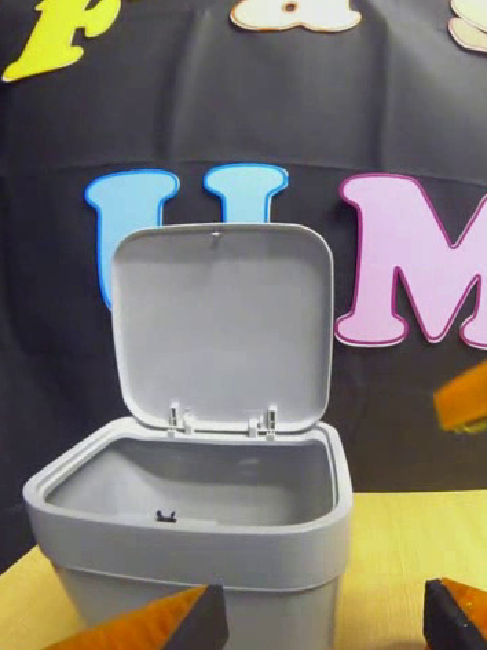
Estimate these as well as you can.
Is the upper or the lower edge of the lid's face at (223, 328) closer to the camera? The upper edge
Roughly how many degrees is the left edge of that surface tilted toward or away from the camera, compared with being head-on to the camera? 10 deg away from the camera
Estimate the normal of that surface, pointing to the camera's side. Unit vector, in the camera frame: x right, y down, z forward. x=-0.12, y=0.18, z=-0.98
